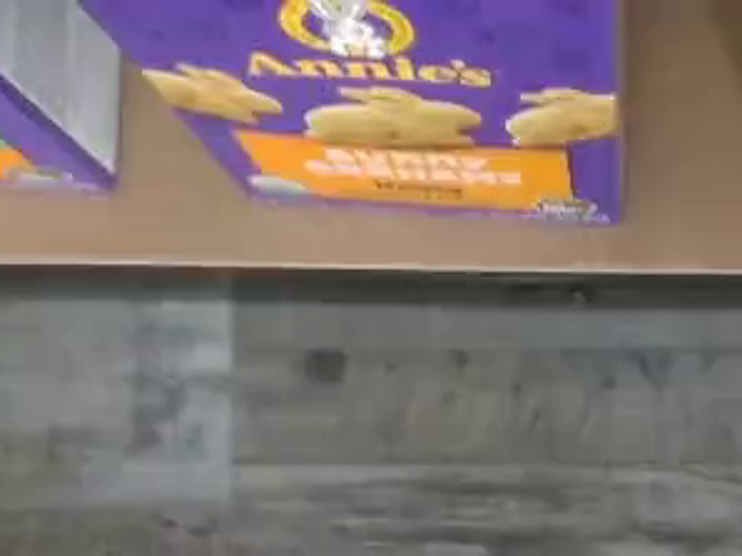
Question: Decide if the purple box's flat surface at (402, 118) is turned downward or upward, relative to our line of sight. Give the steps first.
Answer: Normal (right, down, forward): (-0.06, 0.97, -0.23)
Result: downward

